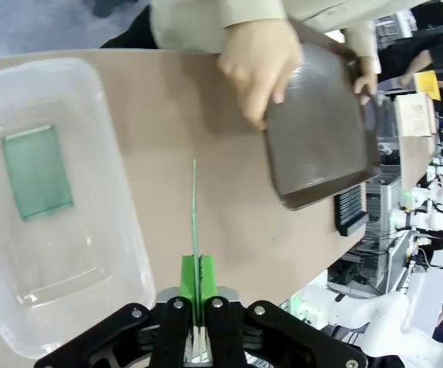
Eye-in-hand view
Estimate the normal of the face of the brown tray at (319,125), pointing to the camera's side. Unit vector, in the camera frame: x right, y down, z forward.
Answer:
[0.59, -0.03, -0.81]
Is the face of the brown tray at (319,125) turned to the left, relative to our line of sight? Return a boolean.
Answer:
False
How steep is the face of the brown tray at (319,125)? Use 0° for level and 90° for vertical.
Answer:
5°
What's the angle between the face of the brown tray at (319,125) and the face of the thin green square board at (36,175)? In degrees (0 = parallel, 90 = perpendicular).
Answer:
4°
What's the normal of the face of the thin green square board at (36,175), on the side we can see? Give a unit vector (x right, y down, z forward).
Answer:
[0.63, 0.03, -0.78]
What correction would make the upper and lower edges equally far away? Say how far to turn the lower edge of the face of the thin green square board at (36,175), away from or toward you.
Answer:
0°
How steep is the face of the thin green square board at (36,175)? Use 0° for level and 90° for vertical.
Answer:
1°
